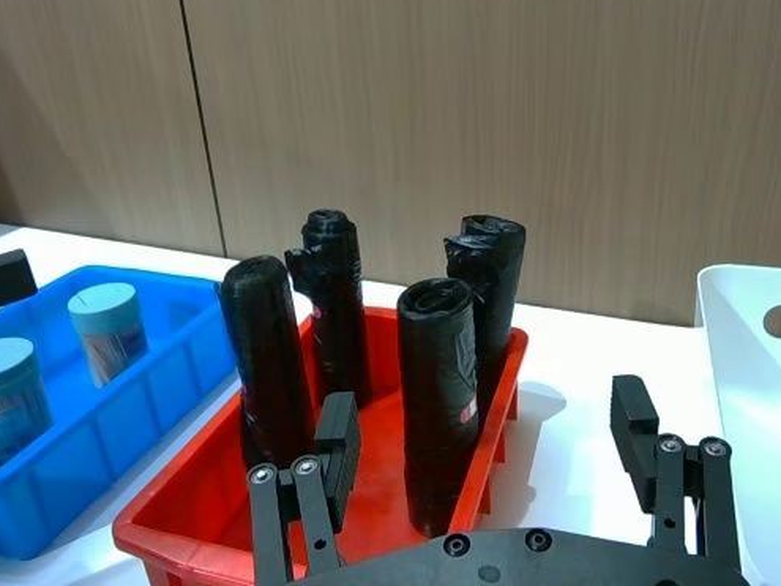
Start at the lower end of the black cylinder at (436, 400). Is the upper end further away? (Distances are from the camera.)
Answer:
no
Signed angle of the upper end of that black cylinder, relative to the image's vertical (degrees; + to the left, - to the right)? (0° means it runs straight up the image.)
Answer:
0
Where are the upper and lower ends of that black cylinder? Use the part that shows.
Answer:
(436, 278) and (437, 536)
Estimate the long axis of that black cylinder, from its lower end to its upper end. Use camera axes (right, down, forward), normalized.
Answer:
(-0.04, -0.87, -0.49)
